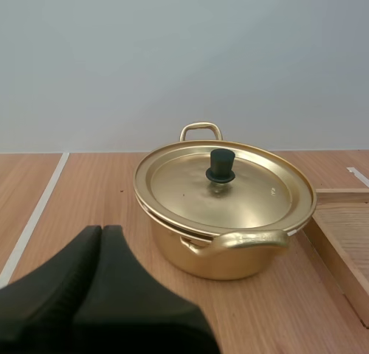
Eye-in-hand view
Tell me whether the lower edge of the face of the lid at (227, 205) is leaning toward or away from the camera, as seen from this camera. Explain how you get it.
Normal (right, down, forward): x=0.06, y=-0.85, z=-0.53
Result: Toward the camera
